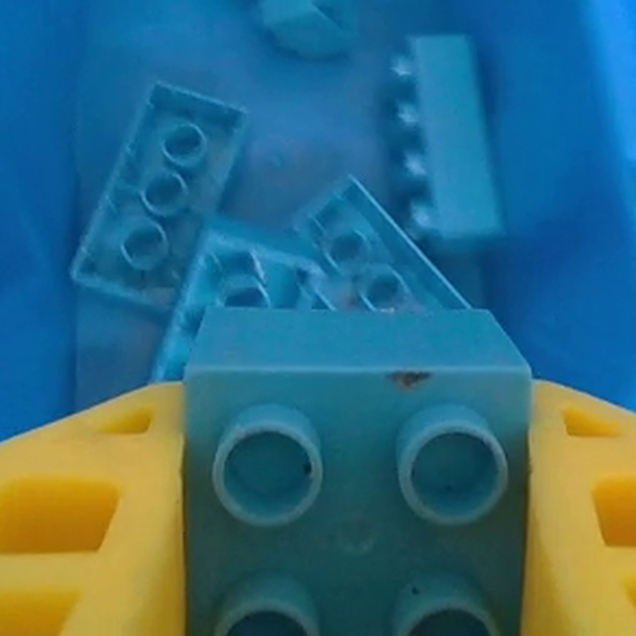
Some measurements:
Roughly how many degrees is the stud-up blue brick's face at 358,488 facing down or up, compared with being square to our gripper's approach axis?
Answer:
up by 23°
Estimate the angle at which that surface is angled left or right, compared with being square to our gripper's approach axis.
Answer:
right by 3°
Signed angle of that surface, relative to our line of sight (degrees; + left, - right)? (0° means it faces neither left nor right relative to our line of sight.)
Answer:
-3
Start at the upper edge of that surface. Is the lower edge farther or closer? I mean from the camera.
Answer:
farther
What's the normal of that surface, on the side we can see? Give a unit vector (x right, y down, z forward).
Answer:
(0.00, 0.27, -0.96)
